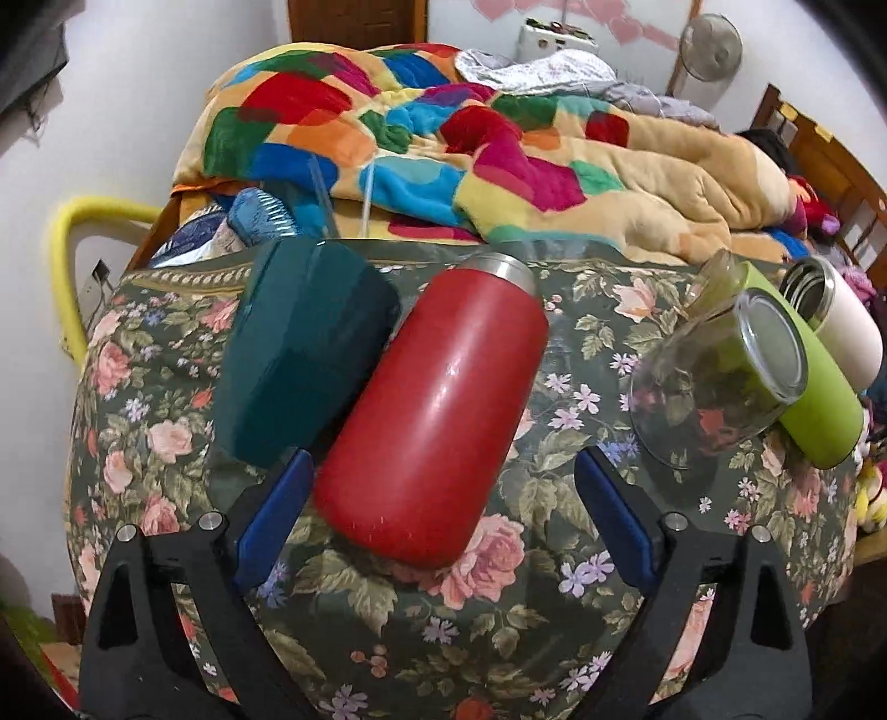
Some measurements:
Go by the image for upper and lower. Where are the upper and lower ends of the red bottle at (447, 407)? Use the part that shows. (512, 257) and (379, 555)
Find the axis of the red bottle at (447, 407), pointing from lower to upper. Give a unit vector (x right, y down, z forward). [0.40, -0.83, 0.39]
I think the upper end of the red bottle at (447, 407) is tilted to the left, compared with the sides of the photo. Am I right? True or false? False.
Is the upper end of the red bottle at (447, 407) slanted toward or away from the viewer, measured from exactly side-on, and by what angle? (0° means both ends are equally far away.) 20° away from the viewer.
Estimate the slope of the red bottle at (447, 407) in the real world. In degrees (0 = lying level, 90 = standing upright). 1°.
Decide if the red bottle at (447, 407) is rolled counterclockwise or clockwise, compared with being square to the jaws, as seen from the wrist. Clockwise.
